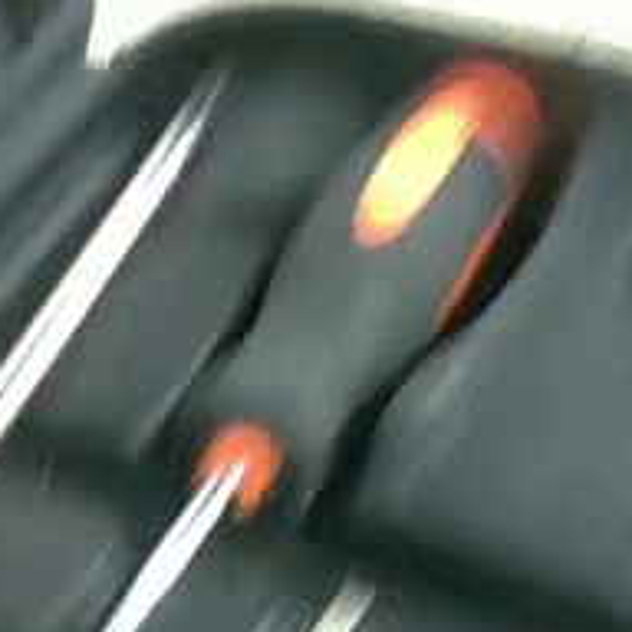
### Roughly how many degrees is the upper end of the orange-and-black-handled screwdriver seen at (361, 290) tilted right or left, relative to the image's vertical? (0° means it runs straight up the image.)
right by 36°

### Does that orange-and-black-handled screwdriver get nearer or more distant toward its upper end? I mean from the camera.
more distant

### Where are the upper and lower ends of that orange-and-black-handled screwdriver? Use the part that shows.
(517, 73) and (223, 481)

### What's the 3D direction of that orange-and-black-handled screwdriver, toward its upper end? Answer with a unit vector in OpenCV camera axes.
(0.39, -0.53, 0.76)

